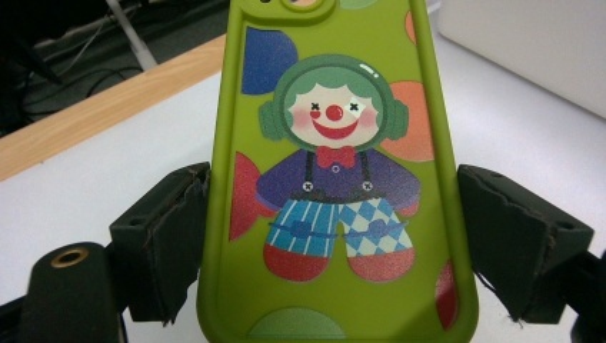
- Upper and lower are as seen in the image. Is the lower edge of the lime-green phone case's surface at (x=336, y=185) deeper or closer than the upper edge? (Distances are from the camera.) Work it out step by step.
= Normal (right, down, forward): (0.02, -0.33, -0.94)
Result: closer
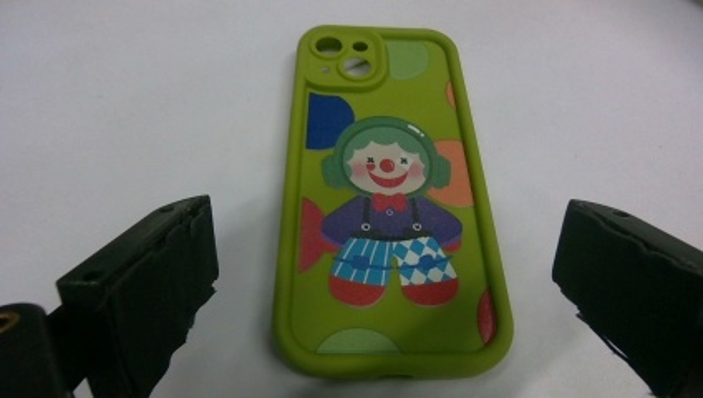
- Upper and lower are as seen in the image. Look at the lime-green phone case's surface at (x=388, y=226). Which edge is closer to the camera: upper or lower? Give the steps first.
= Normal (right, down, forward): (0.05, -0.45, -0.89)
Result: the lower edge
